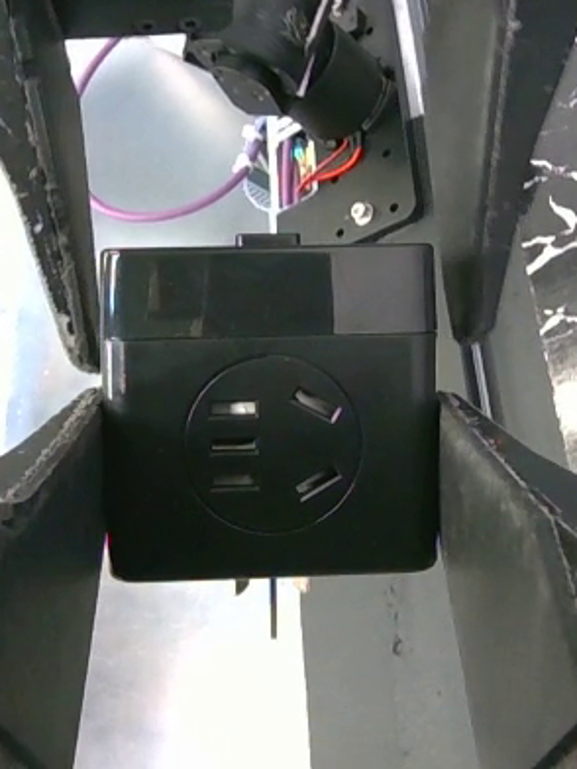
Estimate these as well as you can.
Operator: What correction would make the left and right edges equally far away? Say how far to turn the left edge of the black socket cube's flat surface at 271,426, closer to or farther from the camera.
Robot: Turn it 2° farther from the camera.
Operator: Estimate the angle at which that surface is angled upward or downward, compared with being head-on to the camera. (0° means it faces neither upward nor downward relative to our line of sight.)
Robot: 11° down.
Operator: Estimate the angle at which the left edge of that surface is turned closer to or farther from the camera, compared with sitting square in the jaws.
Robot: 4° closer.
